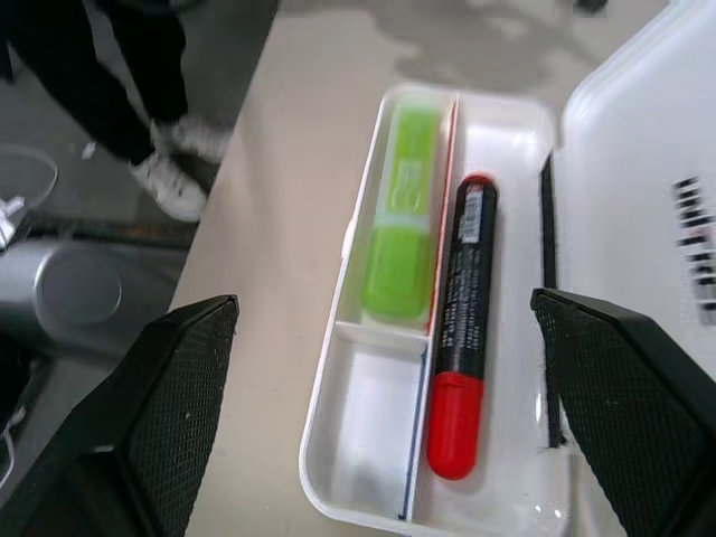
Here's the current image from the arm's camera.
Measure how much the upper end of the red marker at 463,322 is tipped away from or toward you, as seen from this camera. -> 21 degrees away
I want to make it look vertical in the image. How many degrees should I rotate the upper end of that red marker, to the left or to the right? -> Turn it 6 degrees left
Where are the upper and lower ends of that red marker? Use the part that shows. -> 478,174 and 448,479
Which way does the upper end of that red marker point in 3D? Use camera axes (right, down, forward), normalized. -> [0.19, -0.89, 0.41]
